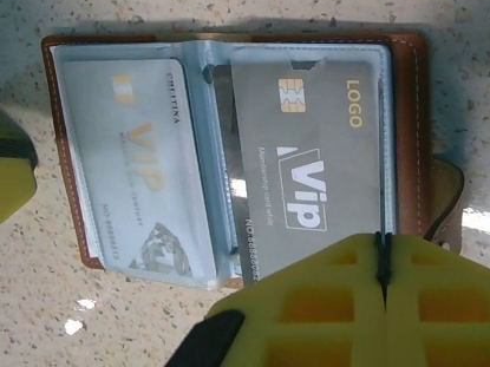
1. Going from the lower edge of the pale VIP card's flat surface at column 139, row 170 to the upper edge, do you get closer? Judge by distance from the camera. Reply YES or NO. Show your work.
Normal (right, down, forward): (-0.53, 0.40, -0.75)
Result: YES
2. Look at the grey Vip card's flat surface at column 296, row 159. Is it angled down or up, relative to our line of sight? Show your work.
Normal (right, down, forward): (-0.48, 0.40, -0.78)
Result: down
